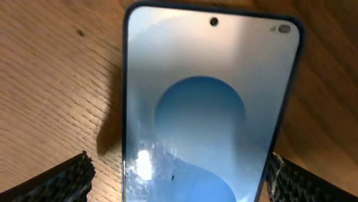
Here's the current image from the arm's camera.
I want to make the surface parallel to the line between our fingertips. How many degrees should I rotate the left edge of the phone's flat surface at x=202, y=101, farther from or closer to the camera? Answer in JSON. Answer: {"turn": "closer", "degrees": 2}
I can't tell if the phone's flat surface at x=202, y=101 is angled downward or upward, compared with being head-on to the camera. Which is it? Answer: down
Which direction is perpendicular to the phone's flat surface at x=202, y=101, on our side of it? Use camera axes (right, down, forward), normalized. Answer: [-0.04, 0.24, -0.97]
